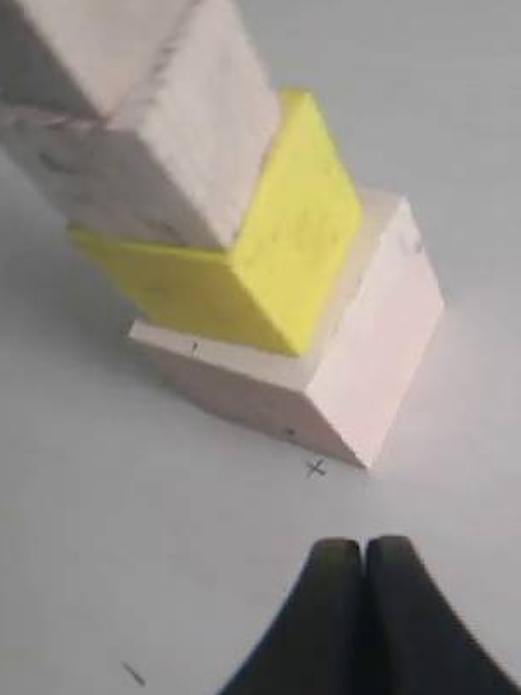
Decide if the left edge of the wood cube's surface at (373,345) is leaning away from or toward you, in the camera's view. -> Toward
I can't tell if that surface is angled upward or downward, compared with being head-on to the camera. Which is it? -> Down
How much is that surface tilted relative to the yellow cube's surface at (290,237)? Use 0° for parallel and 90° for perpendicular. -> 1 degree
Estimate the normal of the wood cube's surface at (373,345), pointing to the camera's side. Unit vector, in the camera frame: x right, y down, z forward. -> x=0.81, y=0.28, z=-0.52
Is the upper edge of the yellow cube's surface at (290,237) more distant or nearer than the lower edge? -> Nearer
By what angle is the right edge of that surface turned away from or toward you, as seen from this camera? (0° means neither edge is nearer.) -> Away by 57 degrees
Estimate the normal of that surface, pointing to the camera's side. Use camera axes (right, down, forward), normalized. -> x=0.81, y=0.27, z=-0.53
